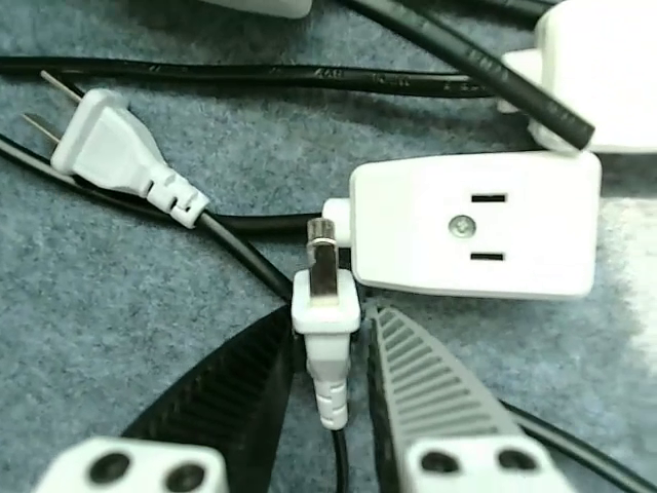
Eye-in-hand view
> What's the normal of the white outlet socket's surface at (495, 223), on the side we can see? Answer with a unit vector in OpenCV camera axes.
(-0.20, 0.15, -0.97)
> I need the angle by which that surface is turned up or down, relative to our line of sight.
6 degrees down.
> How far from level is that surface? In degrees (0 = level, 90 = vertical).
3 degrees.
